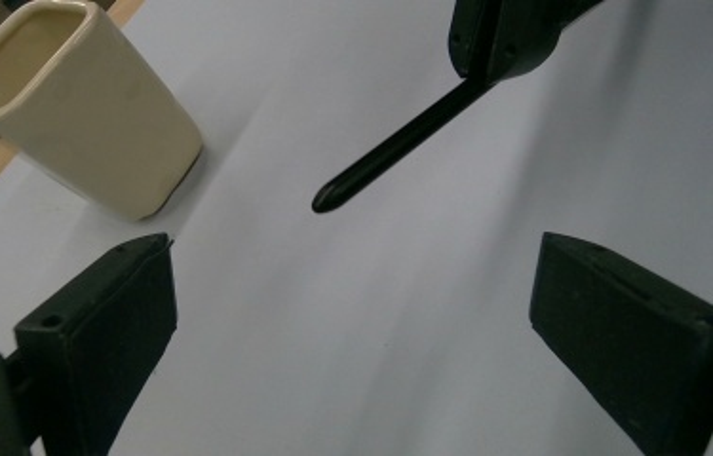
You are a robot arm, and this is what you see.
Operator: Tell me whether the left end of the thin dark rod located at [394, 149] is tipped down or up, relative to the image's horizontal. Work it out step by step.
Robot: Ends: left [314, 210]; right [484, 79]
Result: Down.
